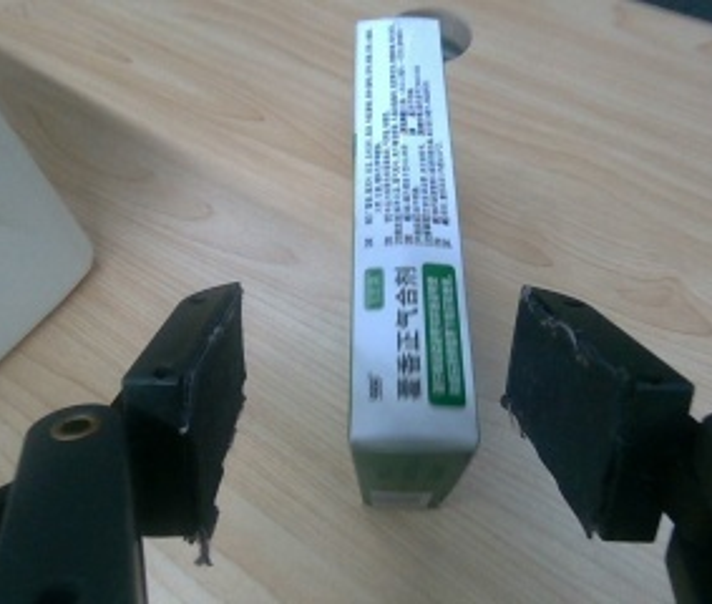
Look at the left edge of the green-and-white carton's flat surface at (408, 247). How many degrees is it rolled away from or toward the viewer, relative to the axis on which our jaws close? 4° away.
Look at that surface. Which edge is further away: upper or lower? Upper.
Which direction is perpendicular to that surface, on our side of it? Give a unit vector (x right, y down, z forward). x=-0.02, y=-0.46, z=-0.89
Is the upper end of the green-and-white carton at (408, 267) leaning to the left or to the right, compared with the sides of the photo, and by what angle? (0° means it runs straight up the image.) 2° left.
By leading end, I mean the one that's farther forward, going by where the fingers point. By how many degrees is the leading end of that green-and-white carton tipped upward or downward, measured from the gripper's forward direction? 46° up.
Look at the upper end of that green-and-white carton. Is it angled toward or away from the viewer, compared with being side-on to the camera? Away.
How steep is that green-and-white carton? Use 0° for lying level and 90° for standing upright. 1°.
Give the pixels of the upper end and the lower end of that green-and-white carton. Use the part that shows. (399, 16) and (416, 506)
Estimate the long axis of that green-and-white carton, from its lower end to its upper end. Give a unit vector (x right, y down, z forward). x=0.01, y=-0.89, z=0.46
